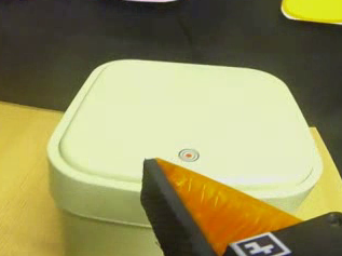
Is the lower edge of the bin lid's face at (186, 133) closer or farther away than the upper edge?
Closer

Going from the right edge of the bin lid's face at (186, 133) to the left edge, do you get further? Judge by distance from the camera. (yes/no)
No

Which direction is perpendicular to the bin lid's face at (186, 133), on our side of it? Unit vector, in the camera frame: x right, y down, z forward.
(0.13, -0.77, -0.63)

